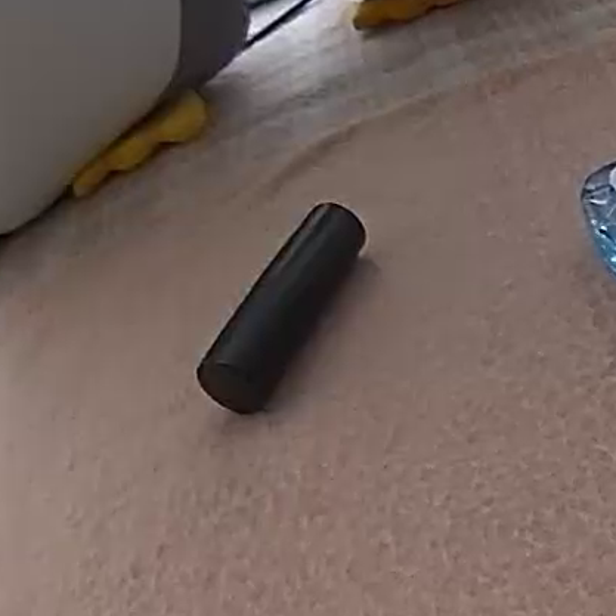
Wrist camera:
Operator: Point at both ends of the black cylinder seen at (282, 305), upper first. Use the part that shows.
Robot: (350, 210) and (220, 404)
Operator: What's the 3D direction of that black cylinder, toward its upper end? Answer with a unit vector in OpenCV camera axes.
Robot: [0.47, -0.71, 0.53]
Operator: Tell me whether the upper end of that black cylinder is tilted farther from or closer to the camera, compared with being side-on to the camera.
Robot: farther from the camera
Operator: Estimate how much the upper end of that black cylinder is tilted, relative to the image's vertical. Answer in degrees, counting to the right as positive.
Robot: 34
